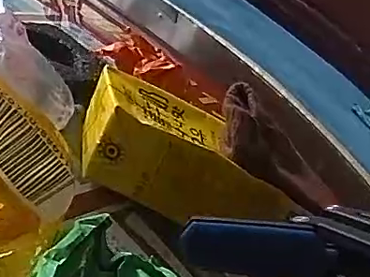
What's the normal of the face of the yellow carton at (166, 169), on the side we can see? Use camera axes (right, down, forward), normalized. (0.22, 0.41, -0.89)
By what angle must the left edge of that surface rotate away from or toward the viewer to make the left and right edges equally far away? turn it 12 deg away from the viewer
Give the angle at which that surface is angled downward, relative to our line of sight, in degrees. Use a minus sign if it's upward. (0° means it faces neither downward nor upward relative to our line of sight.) 28
